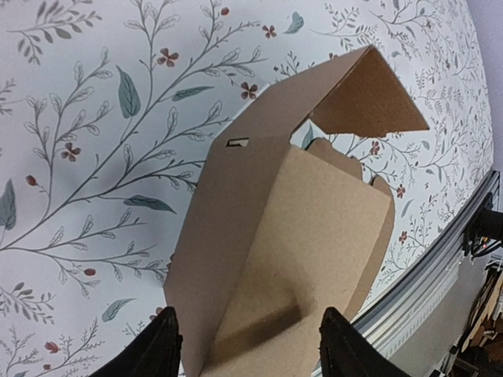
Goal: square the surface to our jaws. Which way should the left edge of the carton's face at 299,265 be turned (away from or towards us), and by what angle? Turn it 21° away from us
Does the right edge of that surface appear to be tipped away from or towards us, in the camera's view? Away
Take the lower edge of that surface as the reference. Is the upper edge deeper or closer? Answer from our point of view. Closer
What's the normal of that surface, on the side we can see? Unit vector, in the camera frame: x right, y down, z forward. [0.37, 0.13, -0.92]
